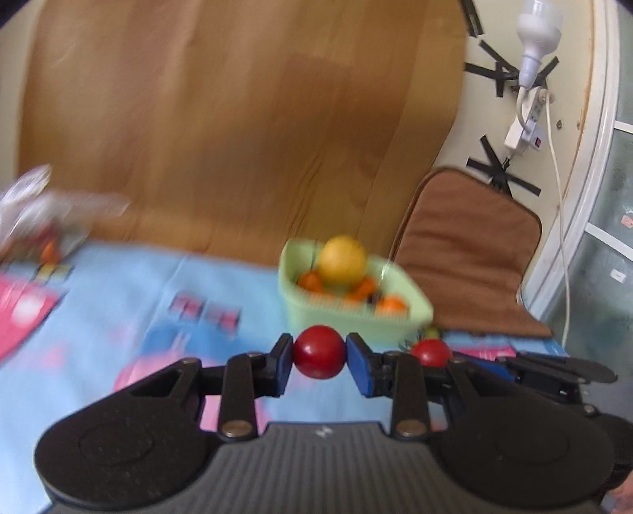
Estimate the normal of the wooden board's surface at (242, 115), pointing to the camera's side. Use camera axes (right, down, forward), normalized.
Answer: [0.10, 0.47, -0.88]
